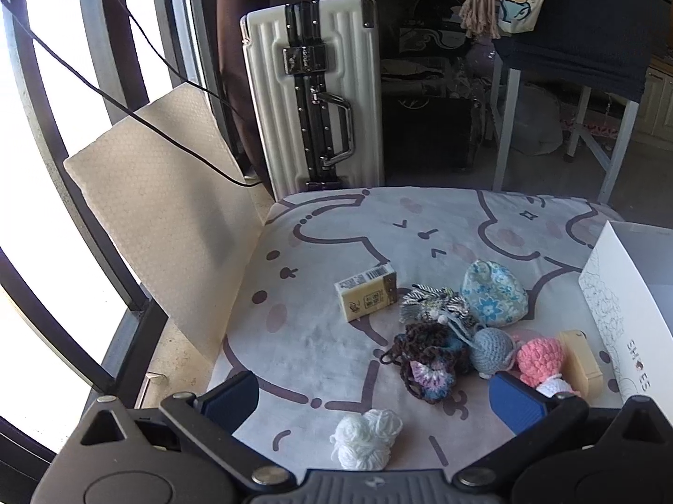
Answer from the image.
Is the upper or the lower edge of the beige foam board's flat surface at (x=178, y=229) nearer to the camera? the lower edge
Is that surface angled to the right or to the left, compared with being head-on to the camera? to the right
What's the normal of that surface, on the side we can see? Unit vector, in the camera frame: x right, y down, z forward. [0.95, -0.12, -0.28]
